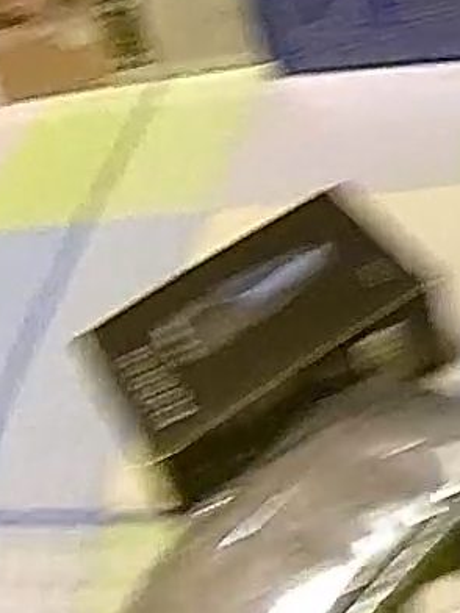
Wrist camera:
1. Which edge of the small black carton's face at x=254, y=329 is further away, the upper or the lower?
Upper
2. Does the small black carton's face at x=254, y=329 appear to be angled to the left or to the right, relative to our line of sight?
Left
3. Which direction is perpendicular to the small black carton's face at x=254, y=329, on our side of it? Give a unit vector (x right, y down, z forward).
x=-0.28, y=-0.69, z=-0.66
